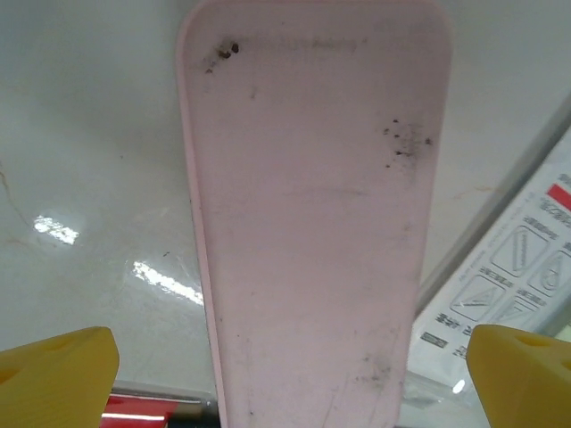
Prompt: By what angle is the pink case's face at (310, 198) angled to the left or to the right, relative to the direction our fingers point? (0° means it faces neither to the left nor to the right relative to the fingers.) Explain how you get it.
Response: Normal (right, down, forward): x=0.16, y=0.37, z=-0.91
Fingers: x=0.01, y=-0.43, z=0.90
Result: right by 10°

